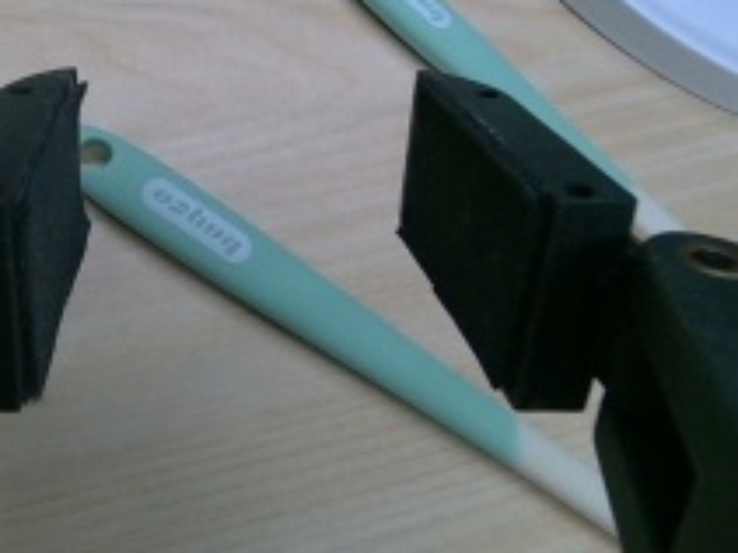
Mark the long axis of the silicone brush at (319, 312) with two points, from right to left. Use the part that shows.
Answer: (621, 515) and (72, 146)
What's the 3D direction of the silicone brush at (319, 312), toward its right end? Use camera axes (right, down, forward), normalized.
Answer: [0.81, 0.54, 0.22]
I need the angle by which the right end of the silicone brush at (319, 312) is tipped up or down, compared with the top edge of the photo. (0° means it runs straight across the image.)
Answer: 34 degrees down
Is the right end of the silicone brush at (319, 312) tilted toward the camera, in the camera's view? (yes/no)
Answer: no
